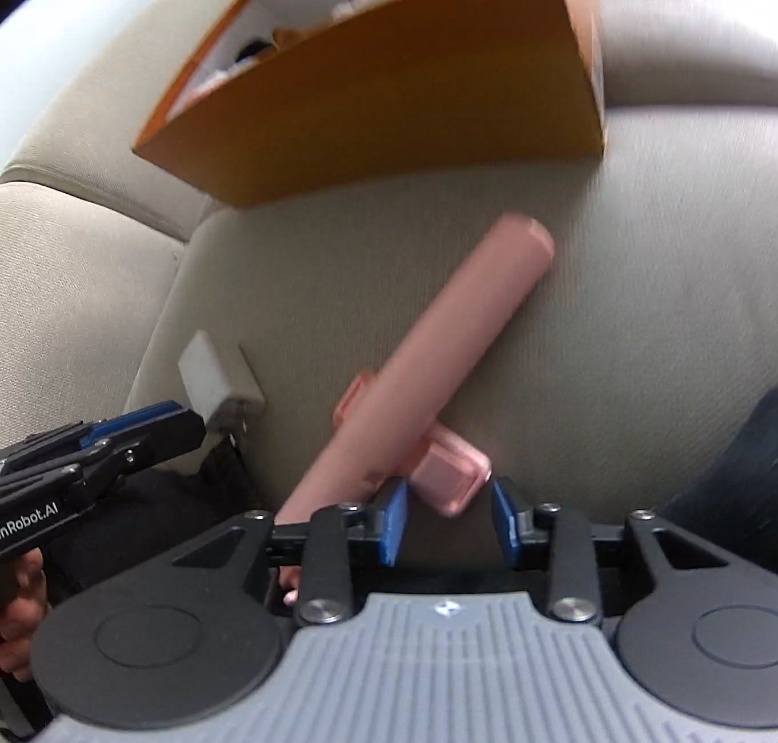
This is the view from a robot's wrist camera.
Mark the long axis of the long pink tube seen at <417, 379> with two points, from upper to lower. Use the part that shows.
<542, 226> and <295, 535>
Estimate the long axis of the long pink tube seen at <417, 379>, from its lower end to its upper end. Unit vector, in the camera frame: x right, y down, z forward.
(0.63, -0.78, -0.01)
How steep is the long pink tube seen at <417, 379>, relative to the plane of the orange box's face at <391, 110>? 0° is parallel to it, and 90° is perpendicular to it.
62 degrees
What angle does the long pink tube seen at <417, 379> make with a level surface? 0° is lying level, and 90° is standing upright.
4 degrees
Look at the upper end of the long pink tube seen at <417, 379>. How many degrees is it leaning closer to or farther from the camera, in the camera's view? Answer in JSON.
{"direction": "farther", "degrees": 1}
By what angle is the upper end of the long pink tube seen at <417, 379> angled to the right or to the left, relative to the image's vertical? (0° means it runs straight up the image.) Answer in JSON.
{"direction": "right", "degrees": 39}
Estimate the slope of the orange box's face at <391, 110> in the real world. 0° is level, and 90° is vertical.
84 degrees
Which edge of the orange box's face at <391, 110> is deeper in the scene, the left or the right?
left
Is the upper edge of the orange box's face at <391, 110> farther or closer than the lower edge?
closer
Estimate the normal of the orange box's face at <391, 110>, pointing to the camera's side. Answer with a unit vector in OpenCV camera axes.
(-0.20, 0.97, -0.13)
